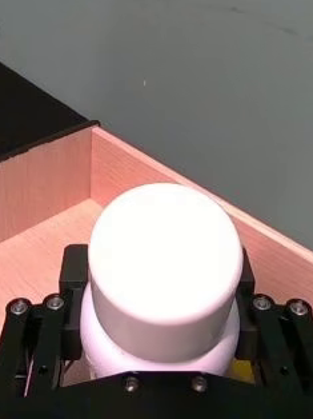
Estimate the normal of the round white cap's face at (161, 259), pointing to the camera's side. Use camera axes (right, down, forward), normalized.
x=0.00, y=-0.61, z=-0.80
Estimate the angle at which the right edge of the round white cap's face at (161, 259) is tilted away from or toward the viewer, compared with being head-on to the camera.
0°
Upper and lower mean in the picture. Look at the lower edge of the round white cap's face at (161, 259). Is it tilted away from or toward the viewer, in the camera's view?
toward the viewer
